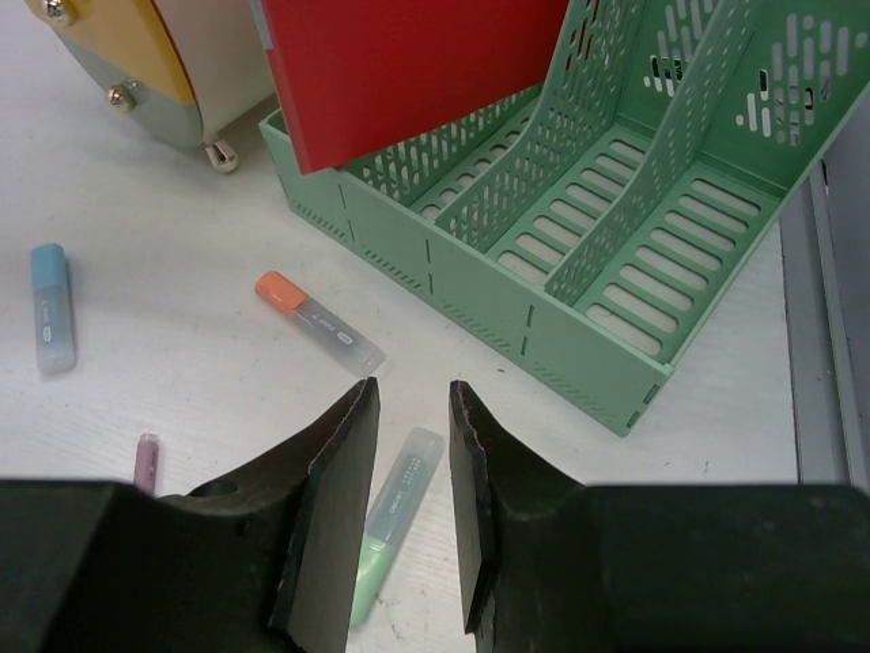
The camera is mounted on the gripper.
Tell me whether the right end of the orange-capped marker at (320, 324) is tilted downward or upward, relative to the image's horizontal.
Downward.
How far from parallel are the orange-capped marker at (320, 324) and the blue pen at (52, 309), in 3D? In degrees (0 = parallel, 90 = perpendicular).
28°.
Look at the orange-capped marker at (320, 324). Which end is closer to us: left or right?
The right end.
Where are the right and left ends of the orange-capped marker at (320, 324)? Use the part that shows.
(376, 370) and (261, 277)
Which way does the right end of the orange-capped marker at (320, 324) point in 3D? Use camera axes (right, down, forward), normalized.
[0.77, 0.58, -0.27]
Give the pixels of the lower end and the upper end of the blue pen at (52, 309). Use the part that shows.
(58, 374) and (45, 243)
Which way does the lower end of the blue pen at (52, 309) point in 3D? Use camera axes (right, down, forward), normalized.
[0.38, 0.82, -0.42]
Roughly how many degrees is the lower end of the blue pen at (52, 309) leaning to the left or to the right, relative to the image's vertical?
6° to the right.
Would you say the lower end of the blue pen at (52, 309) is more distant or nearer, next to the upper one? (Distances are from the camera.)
Nearer.
